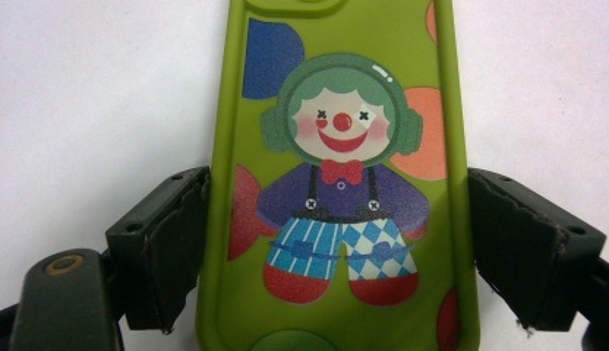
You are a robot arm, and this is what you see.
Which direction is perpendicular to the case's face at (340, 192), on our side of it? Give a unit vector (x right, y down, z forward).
[-0.01, -0.24, -0.97]

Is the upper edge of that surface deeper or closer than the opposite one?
deeper

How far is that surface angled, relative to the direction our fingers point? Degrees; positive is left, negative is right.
0

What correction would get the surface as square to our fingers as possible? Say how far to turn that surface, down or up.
turn it 31 degrees down

